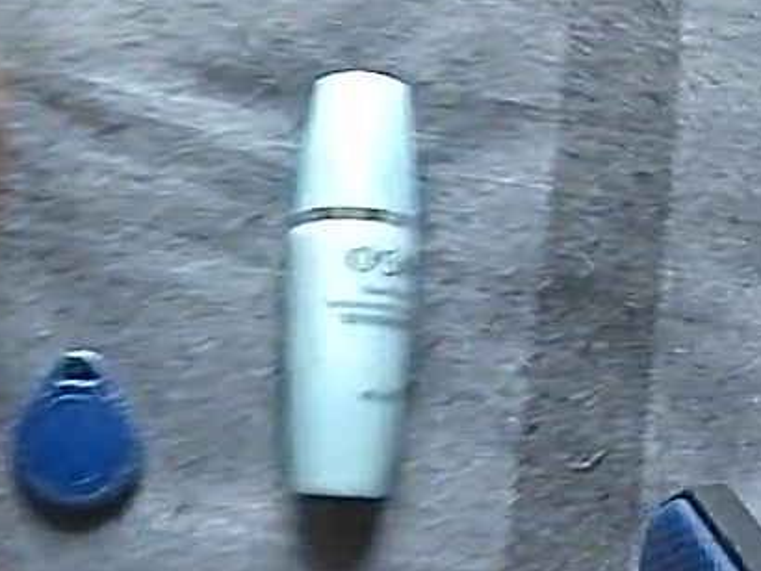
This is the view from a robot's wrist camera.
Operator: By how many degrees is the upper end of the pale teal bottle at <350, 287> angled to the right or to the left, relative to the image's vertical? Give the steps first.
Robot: Ends: upper <353, 70>; lower <342, 503>
Result: To the right by 2 degrees
